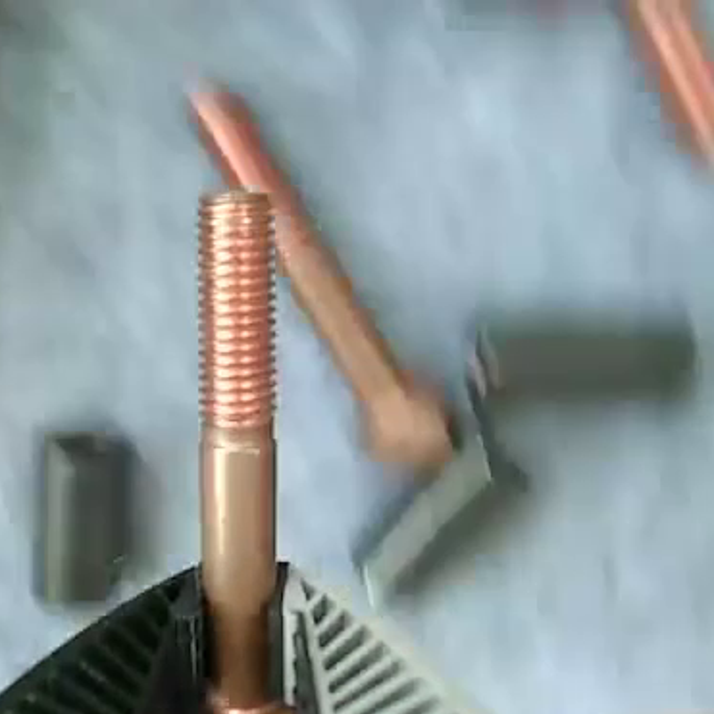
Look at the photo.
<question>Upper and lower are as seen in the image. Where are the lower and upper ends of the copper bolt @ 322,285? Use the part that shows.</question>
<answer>431,472 and 205,84</answer>
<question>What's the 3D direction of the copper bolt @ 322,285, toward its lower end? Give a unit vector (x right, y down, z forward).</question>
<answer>(0.51, 0.85, 0.14)</answer>
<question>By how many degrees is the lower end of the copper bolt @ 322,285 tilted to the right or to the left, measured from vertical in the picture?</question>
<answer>30 degrees right</answer>
